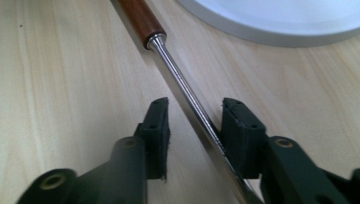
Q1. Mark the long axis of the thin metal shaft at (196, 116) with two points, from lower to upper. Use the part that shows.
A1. (244, 203) and (152, 37)

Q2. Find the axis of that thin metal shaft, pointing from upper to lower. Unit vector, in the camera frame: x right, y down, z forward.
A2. [0.46, 0.85, -0.25]

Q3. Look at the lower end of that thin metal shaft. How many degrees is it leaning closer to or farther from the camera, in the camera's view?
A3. 11 degrees closer

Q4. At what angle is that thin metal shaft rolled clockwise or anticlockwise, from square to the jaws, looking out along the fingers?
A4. 32 degrees anticlockwise

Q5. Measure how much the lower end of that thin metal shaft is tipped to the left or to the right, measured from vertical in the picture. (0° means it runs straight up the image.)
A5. 29 degrees right

